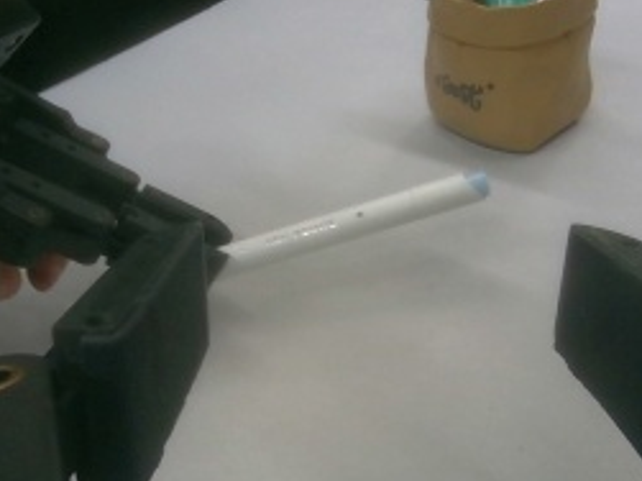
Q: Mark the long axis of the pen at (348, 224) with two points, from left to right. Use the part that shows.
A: (209, 265) and (488, 181)
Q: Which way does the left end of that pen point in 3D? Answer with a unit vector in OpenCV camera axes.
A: (-0.96, 0.29, 0.06)
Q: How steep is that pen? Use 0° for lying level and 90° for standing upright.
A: 2 degrees
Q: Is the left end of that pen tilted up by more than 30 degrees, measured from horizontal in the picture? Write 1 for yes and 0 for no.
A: 0
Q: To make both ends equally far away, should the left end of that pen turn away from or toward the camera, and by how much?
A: 0 degrees
